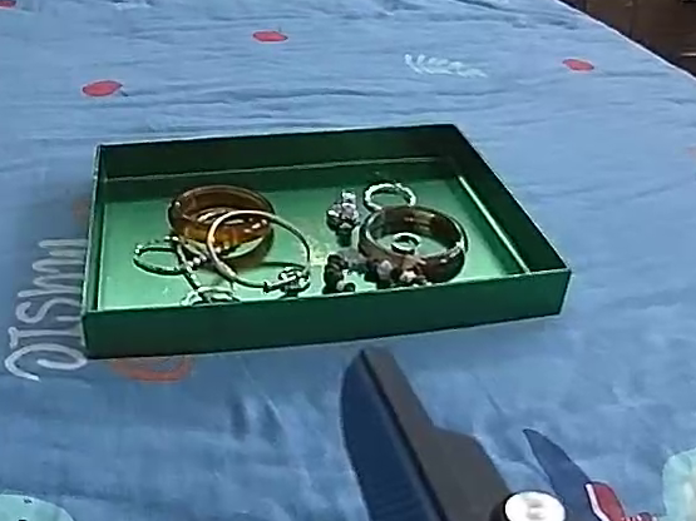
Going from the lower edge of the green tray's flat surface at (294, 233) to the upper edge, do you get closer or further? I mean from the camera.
further
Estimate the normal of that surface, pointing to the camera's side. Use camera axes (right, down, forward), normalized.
x=0.07, y=-0.82, z=-0.57
